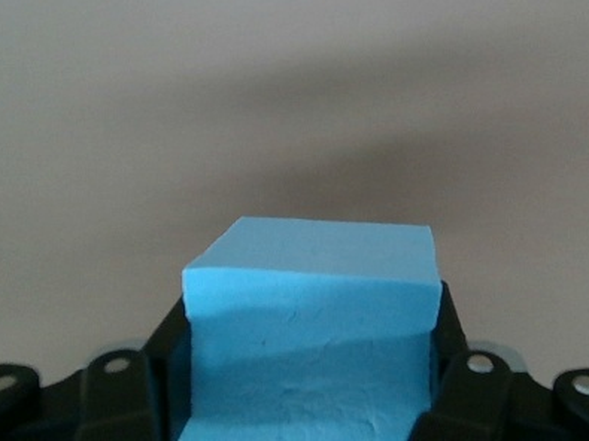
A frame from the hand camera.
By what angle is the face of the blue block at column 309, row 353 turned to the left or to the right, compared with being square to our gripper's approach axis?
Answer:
1 deg left.
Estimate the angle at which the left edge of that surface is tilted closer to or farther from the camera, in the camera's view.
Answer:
6 deg farther.
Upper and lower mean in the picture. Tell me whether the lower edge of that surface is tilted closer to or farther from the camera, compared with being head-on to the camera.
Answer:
Farther.
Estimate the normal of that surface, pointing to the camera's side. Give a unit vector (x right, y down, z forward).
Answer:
[-0.13, 0.15, -0.98]
